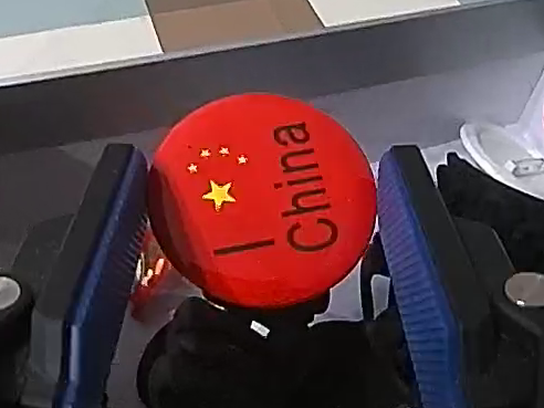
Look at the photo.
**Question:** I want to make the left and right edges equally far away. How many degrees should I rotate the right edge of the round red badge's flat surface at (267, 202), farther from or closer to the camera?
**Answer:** turn it closer to the camera by 6°

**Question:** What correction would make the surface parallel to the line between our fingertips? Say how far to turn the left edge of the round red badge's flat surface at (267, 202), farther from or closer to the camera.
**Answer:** turn it farther from the camera by 4°

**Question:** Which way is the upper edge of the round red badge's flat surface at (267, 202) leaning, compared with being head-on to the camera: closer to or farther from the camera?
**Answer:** farther

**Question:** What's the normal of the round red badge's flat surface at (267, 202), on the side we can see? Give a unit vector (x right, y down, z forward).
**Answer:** [0.10, -0.36, -0.93]

